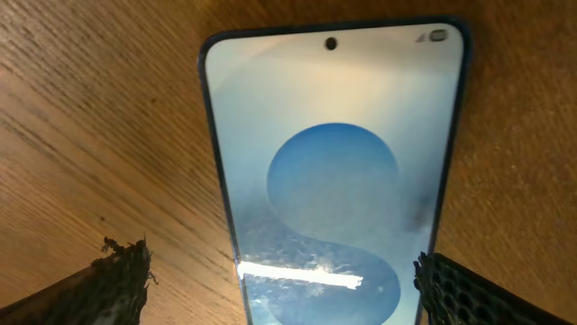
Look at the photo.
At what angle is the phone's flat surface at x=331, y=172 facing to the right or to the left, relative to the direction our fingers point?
2° to the left
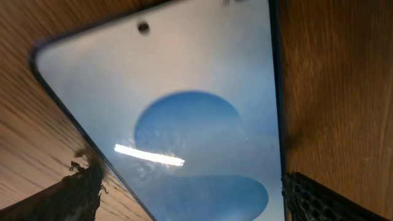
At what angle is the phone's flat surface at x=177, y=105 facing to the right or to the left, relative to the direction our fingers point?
5° to the right
